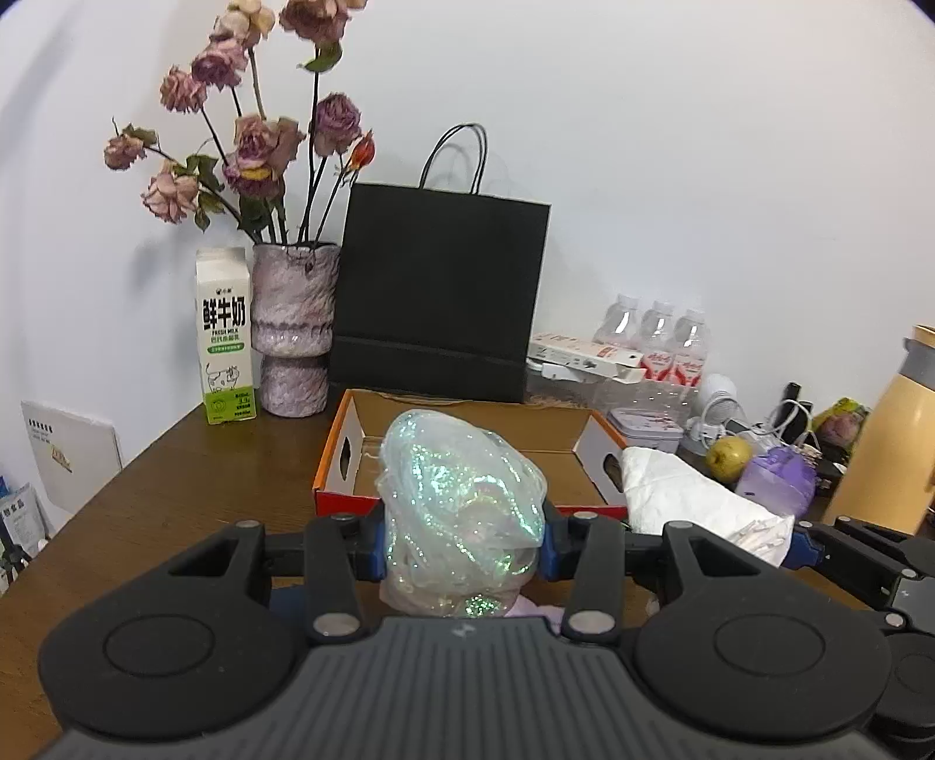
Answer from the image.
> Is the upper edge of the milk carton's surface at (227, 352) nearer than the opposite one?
Yes.
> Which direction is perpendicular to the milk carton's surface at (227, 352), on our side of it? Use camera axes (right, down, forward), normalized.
[0.60, 0.33, -0.73]
